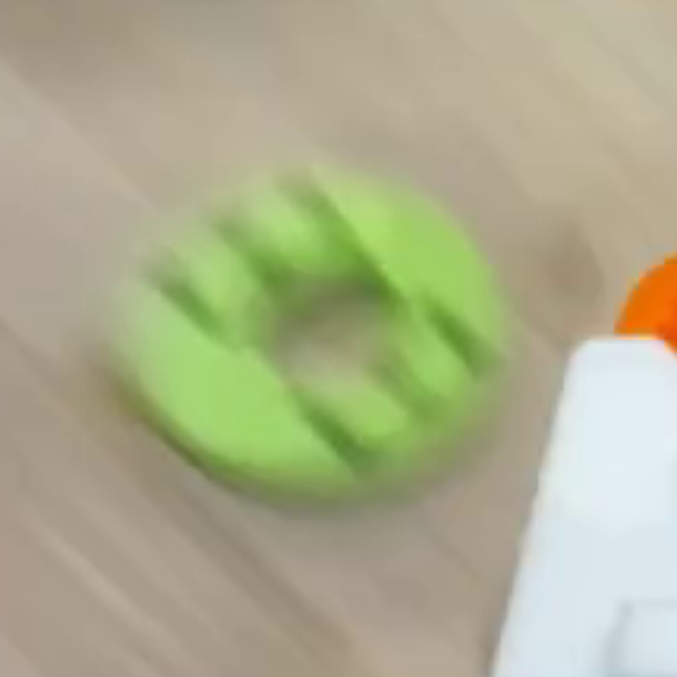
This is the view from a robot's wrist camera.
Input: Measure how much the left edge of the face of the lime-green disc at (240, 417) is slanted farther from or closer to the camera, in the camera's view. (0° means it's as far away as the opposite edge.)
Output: 0°
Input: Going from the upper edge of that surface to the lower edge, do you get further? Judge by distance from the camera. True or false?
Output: false
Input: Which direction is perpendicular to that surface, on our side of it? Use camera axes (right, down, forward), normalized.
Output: x=0.06, y=-0.35, z=-0.94
